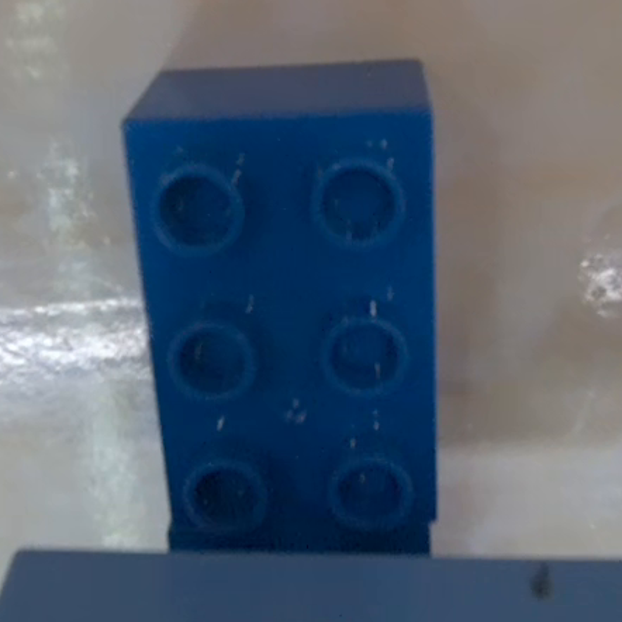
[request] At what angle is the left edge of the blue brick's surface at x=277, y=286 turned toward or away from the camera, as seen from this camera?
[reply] 4° away from the camera
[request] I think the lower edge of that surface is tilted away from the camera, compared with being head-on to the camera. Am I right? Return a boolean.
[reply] true
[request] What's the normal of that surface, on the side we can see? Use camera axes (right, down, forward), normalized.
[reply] (-0.03, 0.41, -0.91)
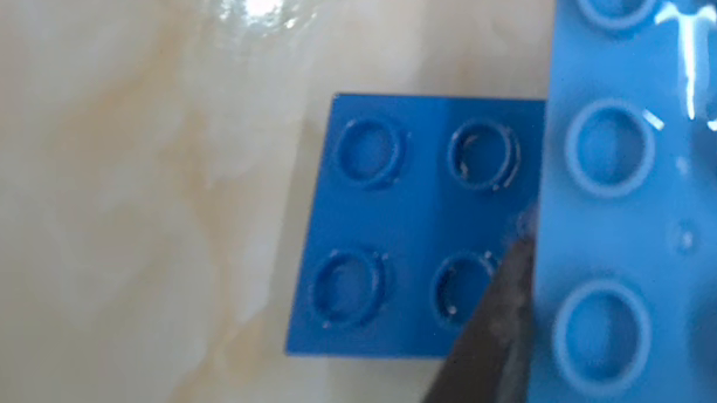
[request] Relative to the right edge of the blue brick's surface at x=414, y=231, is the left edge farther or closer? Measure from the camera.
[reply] farther
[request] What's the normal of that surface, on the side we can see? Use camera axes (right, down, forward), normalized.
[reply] (-0.36, 0.03, -0.93)
